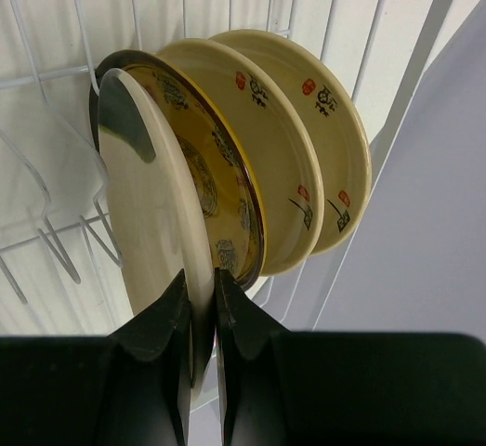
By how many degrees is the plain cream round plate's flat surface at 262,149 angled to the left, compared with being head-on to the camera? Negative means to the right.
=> 31
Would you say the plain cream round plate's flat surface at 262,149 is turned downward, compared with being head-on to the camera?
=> Yep
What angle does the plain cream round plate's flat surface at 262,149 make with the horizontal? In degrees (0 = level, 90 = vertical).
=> 66°
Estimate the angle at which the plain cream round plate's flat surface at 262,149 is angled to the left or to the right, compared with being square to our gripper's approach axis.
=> 38° to the left
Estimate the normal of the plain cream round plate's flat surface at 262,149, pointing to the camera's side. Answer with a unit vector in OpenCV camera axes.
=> [-0.54, 0.45, -0.71]
